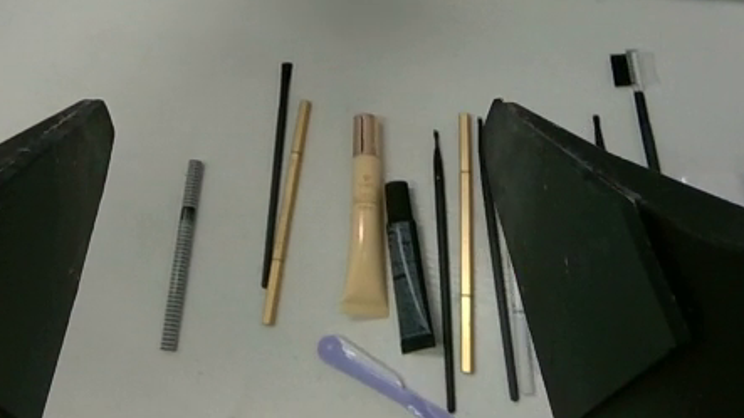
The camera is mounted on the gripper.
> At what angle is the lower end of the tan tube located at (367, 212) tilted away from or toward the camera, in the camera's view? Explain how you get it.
Ends: lower (366, 316); upper (368, 115)
Axis, upper to lower (right, down, forward): x=-0.02, y=0.98, z=-0.22
Result: 13° toward
